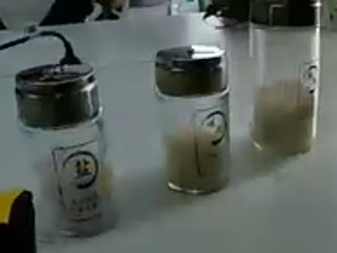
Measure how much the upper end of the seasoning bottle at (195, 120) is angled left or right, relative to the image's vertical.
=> 2 degrees left
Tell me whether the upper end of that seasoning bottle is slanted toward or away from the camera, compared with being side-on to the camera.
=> toward the camera
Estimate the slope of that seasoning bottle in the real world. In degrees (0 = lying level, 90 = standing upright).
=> 87 degrees
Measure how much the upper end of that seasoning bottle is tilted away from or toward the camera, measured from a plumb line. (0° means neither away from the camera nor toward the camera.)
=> 3 degrees away from the camera
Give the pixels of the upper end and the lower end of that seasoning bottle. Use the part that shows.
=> (193, 46) and (198, 193)
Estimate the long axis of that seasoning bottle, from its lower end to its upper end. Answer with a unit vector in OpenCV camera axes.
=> x=-0.05, y=-0.94, z=-0.33
